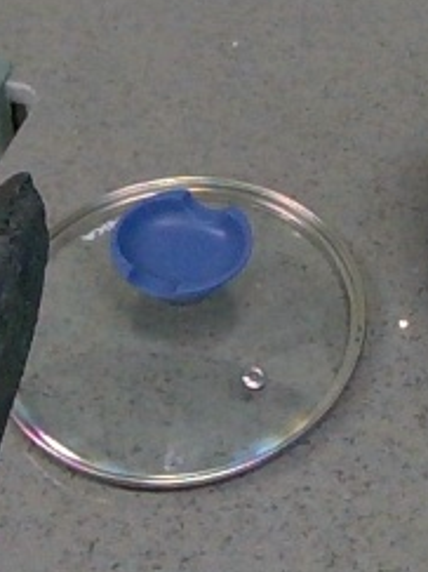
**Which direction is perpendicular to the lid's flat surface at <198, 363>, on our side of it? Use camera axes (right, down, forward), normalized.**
(-0.04, -0.67, -0.74)

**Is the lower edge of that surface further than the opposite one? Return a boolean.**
false

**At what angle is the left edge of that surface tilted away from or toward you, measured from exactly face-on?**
away by 4 deg

